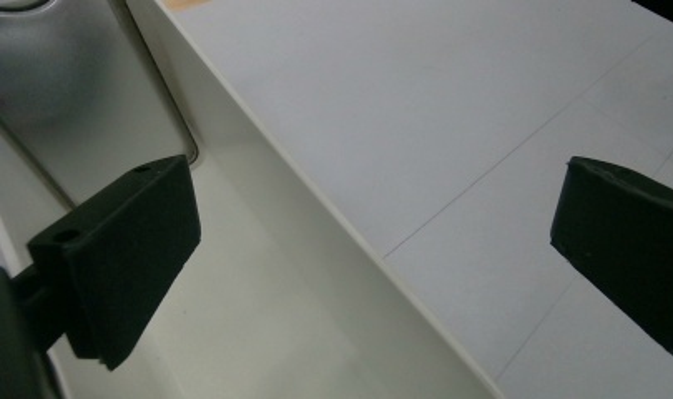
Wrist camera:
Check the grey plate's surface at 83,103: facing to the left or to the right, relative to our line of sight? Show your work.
Normal (right, down, forward): x=0.69, y=0.37, z=-0.62
Result: Right.
